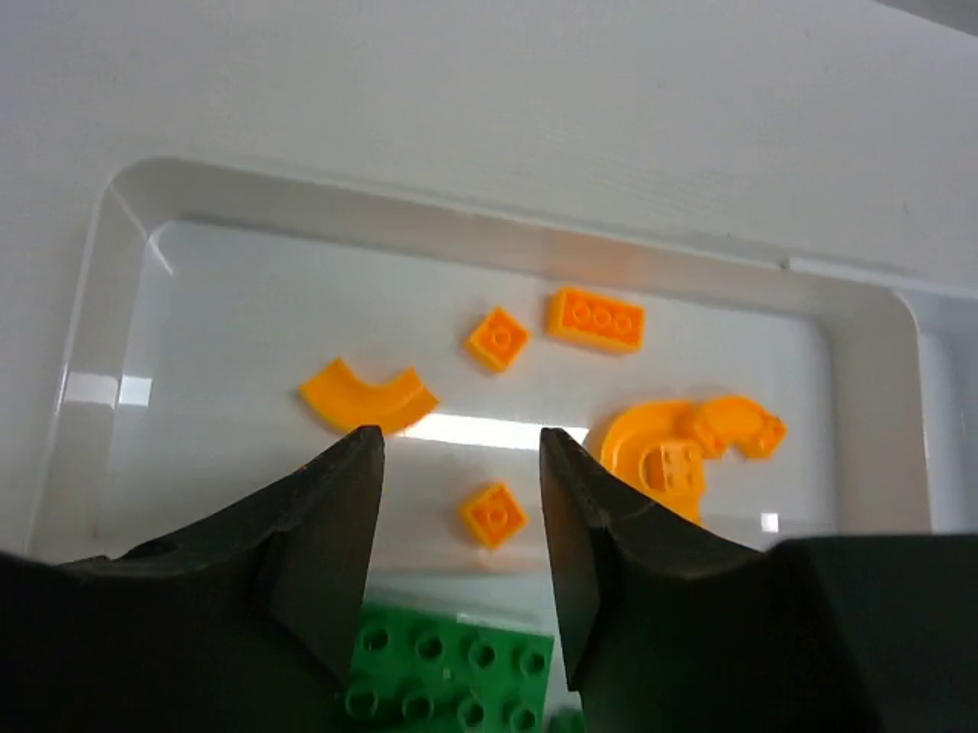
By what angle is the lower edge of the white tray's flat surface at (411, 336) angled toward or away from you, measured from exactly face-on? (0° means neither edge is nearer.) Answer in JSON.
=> {"direction": "toward", "degrees": 13}
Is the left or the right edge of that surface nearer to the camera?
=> left
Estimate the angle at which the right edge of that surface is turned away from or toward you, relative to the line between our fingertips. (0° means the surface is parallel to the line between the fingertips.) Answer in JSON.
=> {"direction": "away", "degrees": 16}
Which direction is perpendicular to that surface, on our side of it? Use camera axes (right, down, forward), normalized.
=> (0.27, -0.18, -0.95)
